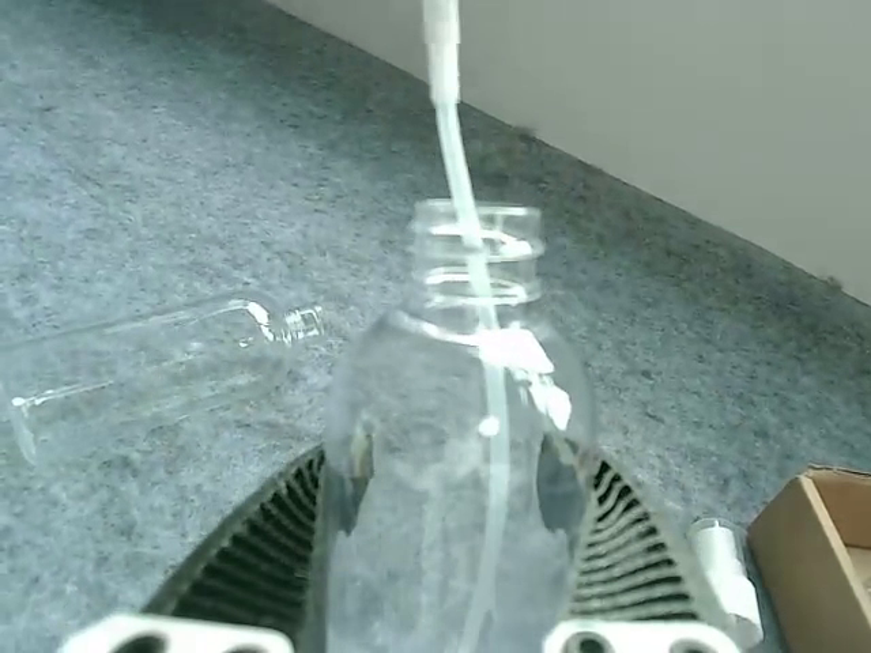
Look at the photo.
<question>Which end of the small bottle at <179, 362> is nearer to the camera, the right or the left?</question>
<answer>The left end</answer>
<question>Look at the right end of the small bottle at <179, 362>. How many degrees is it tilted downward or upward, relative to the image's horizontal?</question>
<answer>Upward by 20°</answer>
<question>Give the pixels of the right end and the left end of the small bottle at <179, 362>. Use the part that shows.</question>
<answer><321, 311> and <9, 423></answer>
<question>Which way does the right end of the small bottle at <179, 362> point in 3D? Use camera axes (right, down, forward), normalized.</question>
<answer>(0.74, -0.32, 0.59)</answer>
